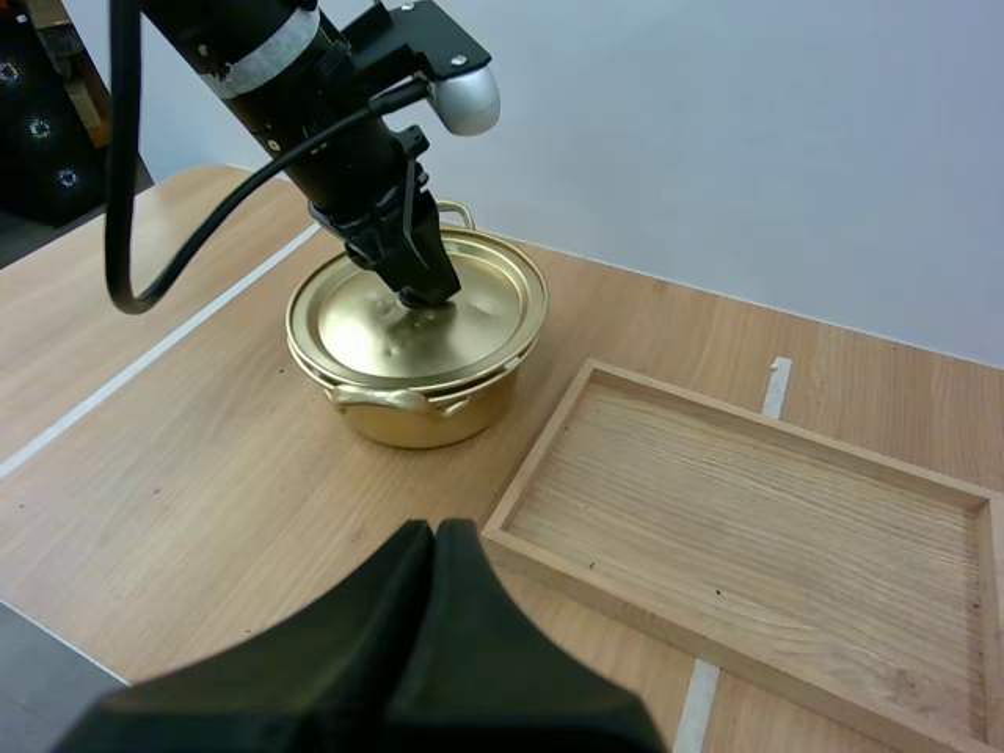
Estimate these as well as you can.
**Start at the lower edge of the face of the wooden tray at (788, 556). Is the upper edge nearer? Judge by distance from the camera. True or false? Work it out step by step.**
Normal (right, down, forward): (-0.02, -0.70, -0.71)
Result: False.

